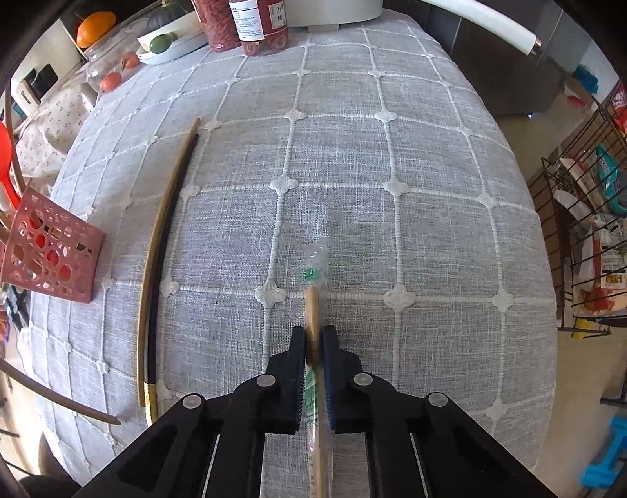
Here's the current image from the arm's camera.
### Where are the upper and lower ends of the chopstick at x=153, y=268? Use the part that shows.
x=200, y=119 and x=150, y=425

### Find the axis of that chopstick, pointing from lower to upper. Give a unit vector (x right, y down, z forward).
x=0.04, y=-0.95, z=0.32

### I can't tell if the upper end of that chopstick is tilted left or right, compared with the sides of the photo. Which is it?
Right

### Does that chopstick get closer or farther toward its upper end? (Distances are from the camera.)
Farther

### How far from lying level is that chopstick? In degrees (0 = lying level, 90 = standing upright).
1°

